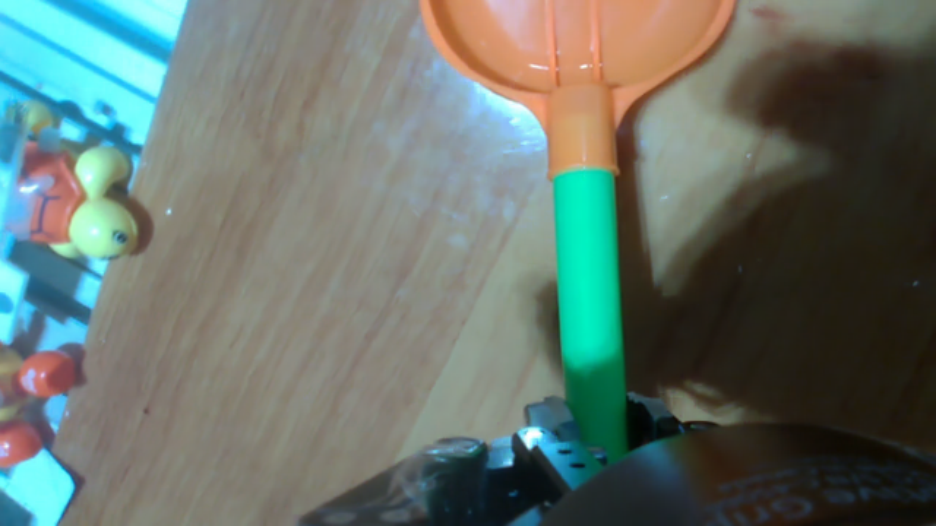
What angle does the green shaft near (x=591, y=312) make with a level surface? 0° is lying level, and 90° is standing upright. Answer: 21°
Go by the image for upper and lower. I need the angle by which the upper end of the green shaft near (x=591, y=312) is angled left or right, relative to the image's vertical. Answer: 3° left
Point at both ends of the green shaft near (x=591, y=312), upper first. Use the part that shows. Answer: (x=582, y=169) and (x=600, y=459)
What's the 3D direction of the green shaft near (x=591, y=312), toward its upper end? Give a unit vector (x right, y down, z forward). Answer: x=-0.03, y=-0.99, z=0.15
